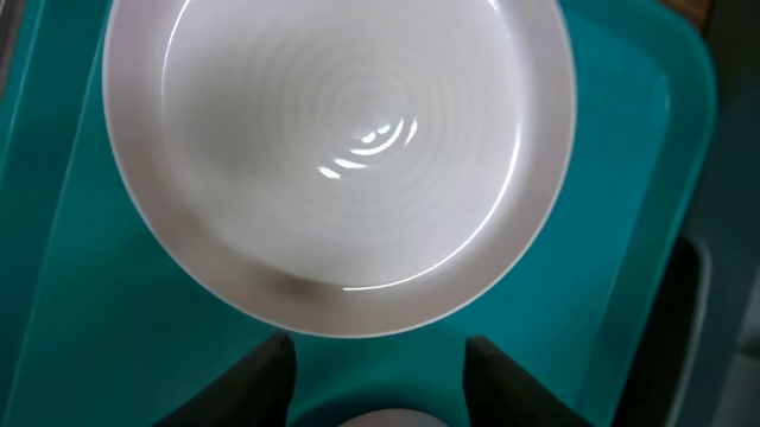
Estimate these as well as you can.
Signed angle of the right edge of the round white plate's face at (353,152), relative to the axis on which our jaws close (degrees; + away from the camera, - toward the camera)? 15
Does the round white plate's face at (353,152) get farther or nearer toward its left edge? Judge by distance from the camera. nearer
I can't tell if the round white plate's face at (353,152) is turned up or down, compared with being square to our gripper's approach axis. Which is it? up
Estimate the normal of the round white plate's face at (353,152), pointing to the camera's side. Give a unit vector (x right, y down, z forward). x=0.26, y=0.12, z=-0.96
